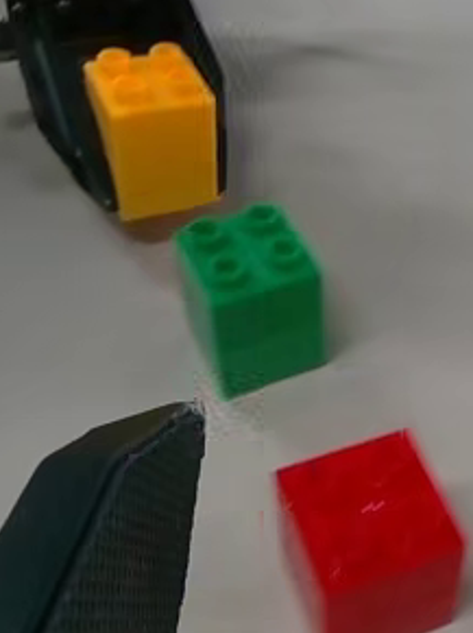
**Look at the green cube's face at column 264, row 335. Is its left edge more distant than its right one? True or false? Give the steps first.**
Normal (right, down, forward): [0.33, 0.63, -0.70]
Result: False

